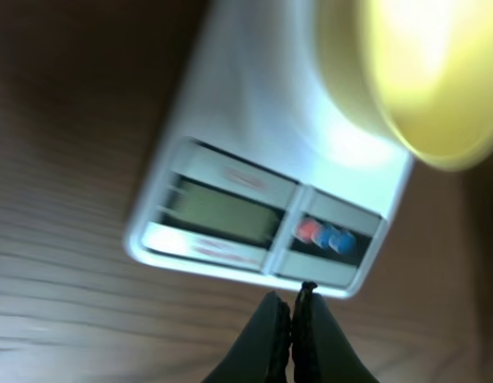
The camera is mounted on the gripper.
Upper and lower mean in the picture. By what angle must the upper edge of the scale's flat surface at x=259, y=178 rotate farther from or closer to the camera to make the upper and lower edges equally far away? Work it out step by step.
Normal (right, down, forward): (0.40, 0.27, -0.88)
Result: turn it farther from the camera by 15°
